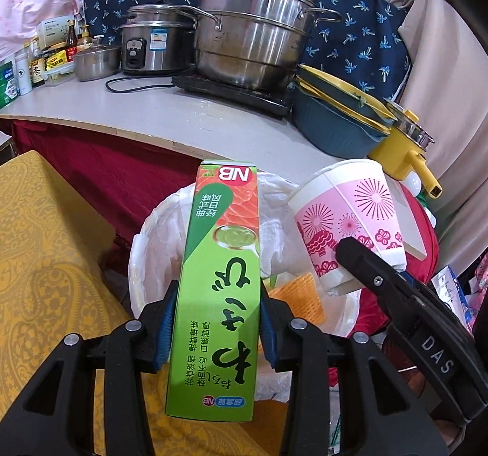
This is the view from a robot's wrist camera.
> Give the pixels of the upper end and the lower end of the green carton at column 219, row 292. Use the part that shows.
column 230, row 161 and column 206, row 420
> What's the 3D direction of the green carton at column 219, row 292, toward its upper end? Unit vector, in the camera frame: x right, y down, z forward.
(0.03, -0.87, 0.50)
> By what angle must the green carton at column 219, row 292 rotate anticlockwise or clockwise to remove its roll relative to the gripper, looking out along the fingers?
turn it 8 degrees anticlockwise
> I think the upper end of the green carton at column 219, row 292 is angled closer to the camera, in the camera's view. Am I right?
no
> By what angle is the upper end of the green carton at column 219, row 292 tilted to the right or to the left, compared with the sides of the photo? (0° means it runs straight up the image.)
5 degrees right
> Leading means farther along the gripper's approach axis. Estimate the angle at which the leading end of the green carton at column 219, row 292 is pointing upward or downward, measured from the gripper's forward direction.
45 degrees up
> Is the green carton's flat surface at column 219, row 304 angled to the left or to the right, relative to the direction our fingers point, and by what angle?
2 degrees left
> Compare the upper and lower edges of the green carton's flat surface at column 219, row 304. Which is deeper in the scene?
upper
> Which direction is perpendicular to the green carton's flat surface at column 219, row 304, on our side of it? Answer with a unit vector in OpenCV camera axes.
(0.11, -0.49, -0.86)
